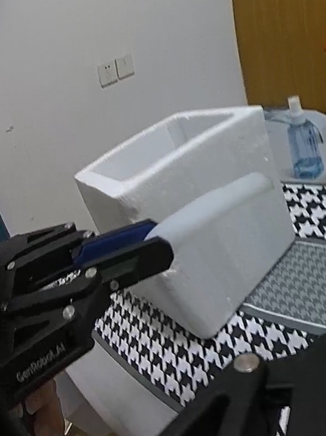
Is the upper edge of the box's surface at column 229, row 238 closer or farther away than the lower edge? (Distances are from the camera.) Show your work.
Normal (right, down, forward): (0.47, 0.16, -0.87)
Result: Closer.
